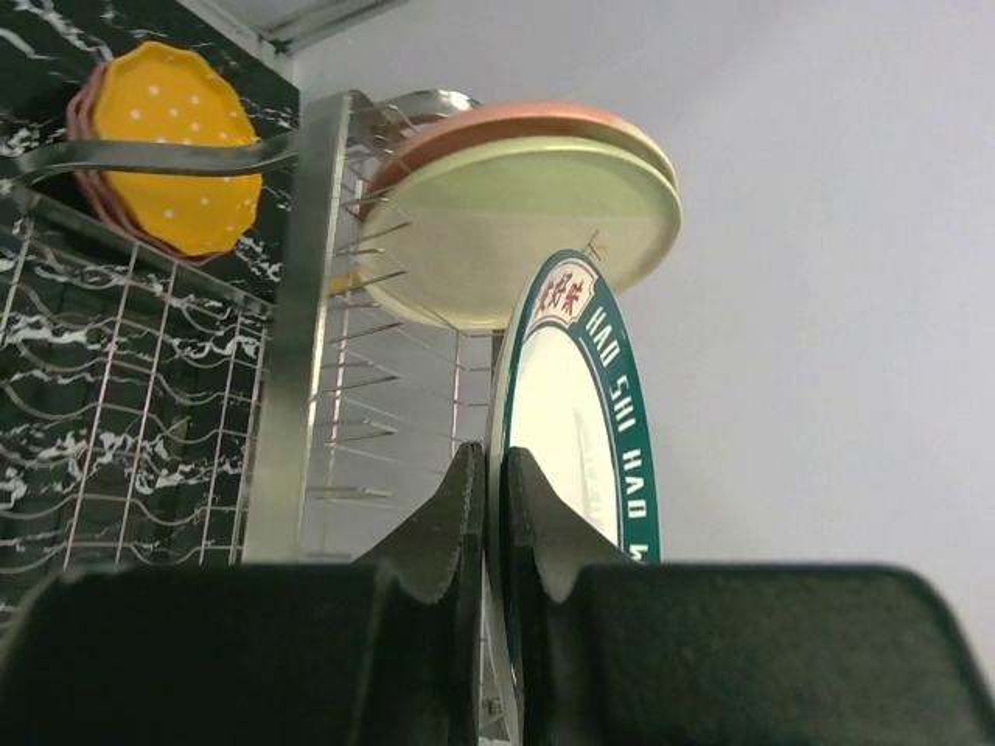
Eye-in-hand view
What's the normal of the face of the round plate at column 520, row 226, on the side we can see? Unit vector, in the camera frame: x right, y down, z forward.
x=0.18, y=0.91, z=-0.37
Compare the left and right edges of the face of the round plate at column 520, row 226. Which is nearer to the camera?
left
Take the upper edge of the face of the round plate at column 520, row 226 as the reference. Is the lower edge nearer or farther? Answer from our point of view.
farther
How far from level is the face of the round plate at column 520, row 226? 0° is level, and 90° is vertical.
77 degrees
